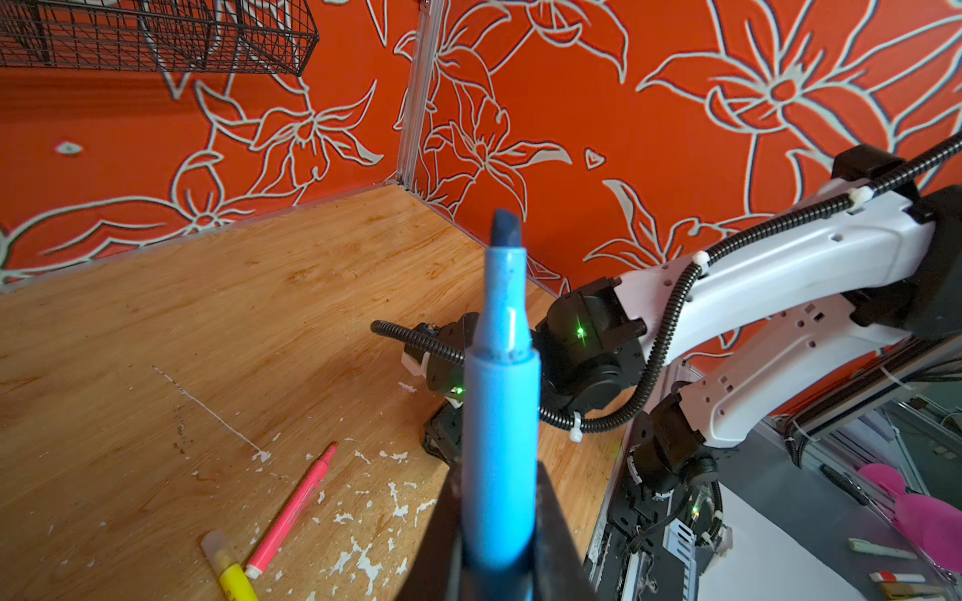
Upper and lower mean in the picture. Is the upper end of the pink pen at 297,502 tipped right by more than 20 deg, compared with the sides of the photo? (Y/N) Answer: Y
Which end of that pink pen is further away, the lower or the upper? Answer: Upper.
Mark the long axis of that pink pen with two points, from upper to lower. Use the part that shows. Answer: 336,442 and 249,578
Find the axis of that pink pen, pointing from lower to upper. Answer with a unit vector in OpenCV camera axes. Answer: x=0.29, y=-0.59, z=0.75
